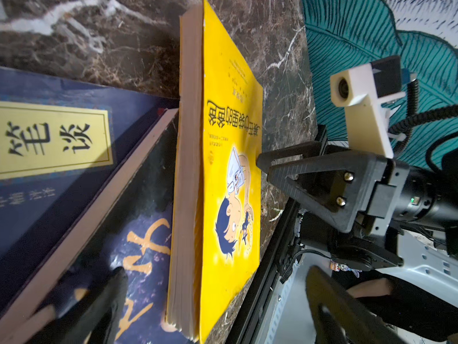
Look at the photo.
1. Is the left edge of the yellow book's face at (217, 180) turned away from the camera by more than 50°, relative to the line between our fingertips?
No.
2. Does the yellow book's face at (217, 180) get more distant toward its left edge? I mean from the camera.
No.
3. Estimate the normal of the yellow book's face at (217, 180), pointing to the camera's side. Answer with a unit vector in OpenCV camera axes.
(0.92, -0.01, -0.39)
